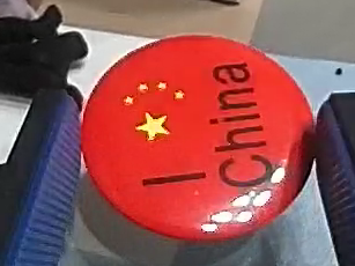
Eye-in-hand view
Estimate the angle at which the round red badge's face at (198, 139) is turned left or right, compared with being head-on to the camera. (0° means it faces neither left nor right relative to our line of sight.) right by 2°
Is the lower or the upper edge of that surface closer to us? lower
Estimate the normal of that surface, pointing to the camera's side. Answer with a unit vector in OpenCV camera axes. x=0.01, y=-0.45, z=-0.89
